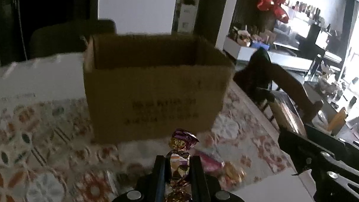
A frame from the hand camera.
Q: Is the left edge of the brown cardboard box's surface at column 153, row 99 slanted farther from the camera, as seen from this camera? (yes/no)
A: No.
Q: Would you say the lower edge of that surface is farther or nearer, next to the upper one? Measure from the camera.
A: Farther.
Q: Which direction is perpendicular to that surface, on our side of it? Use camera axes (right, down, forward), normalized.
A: [0.30, 0.64, -0.71]
